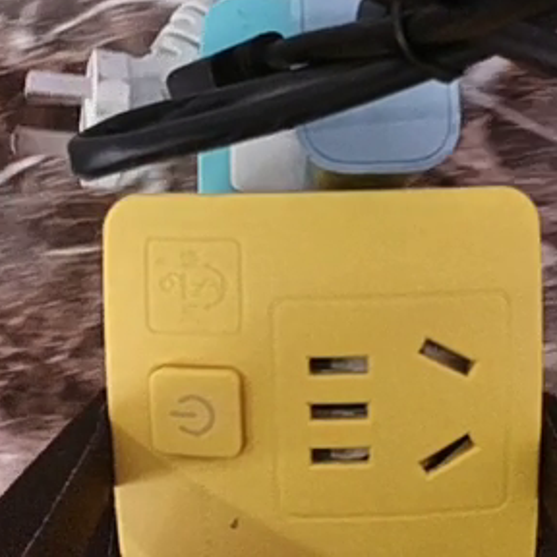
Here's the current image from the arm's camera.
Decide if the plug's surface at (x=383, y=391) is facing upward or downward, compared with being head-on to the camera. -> Downward
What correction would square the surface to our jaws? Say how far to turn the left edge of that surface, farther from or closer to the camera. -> Turn it farther from the camera by 1°
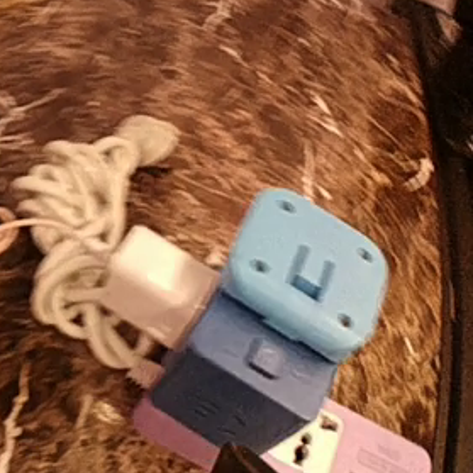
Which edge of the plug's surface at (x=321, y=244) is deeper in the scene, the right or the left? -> The right edge
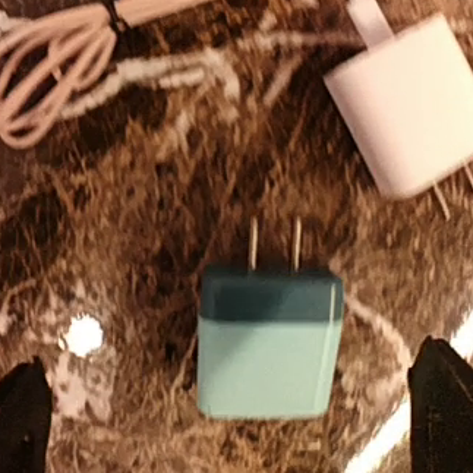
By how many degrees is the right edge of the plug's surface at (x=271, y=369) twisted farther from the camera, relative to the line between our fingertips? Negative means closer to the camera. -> 7
